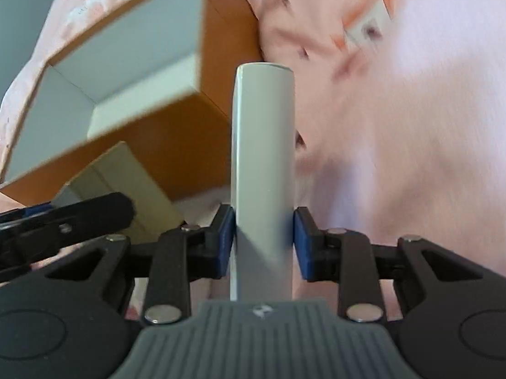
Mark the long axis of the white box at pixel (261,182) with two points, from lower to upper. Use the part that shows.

(259,301) and (263,62)

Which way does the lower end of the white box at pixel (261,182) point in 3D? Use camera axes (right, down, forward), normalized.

(-0.02, 1.00, 0.04)

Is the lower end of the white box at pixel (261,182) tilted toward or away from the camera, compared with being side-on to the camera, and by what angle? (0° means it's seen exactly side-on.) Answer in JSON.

{"direction": "away", "degrees": 1}

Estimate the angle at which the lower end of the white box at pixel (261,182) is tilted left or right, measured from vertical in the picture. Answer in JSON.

{"direction": "left", "degrees": 1}

